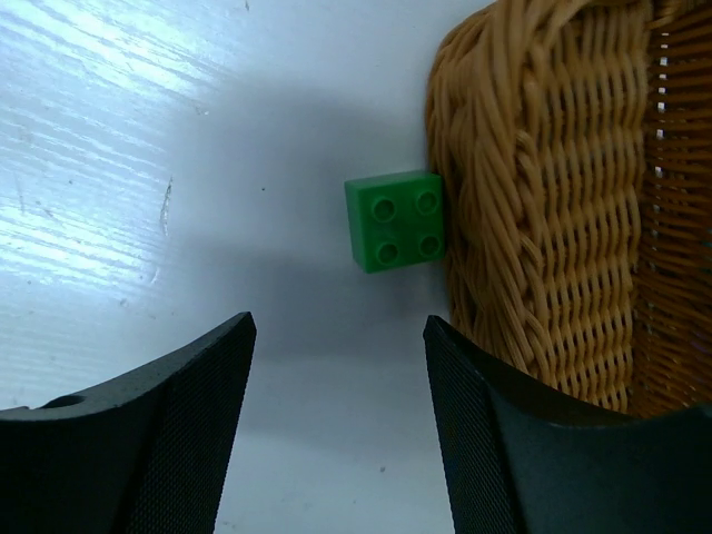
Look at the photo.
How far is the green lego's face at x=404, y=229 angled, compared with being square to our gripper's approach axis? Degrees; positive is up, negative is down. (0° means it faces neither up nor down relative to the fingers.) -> 32
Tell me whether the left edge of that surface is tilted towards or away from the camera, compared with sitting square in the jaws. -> towards the camera
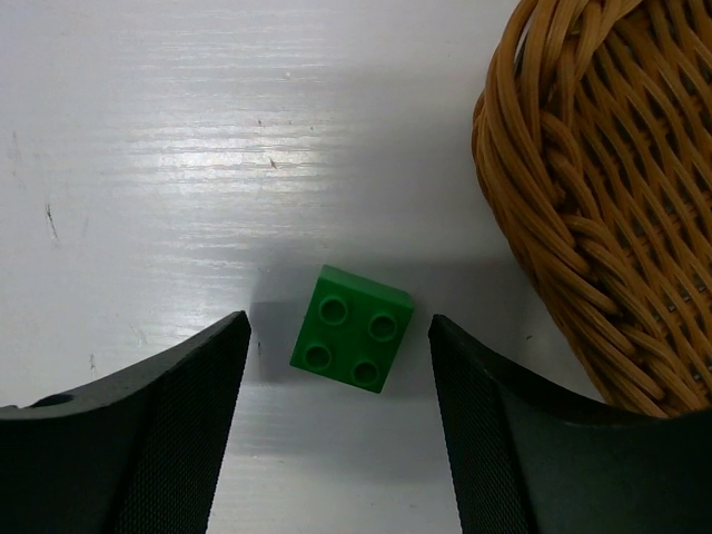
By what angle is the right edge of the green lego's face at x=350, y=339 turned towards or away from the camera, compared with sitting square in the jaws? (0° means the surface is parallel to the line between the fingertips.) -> away from the camera by 1 degree
